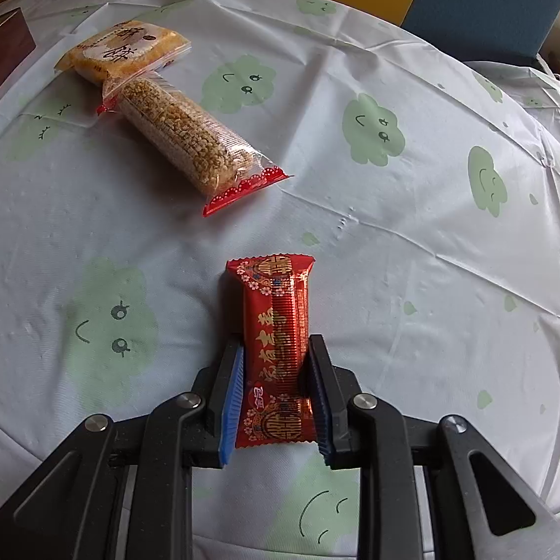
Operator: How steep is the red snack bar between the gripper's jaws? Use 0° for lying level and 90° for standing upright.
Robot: 8 deg.
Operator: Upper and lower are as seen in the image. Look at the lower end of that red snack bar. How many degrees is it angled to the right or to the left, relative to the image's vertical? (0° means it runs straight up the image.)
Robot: 1 deg right.
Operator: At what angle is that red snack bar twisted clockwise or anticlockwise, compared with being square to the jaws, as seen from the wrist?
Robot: 1 deg anticlockwise.
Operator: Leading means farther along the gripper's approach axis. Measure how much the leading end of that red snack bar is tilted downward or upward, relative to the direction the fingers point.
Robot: 64 deg up.
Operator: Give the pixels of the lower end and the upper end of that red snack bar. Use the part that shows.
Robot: (276,448) and (274,254)
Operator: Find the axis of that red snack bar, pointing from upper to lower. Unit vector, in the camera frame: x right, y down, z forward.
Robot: x=0.01, y=0.99, z=-0.13
